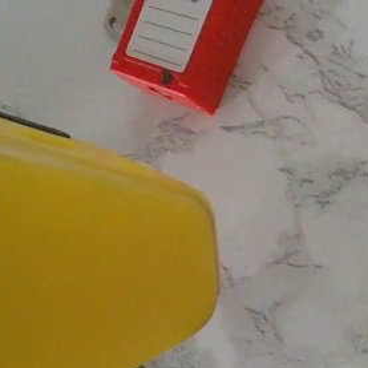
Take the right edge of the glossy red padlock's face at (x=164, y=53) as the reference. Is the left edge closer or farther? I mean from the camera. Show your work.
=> Normal (right, down, forward): [-0.50, -0.22, -0.84]
Result: Farther.
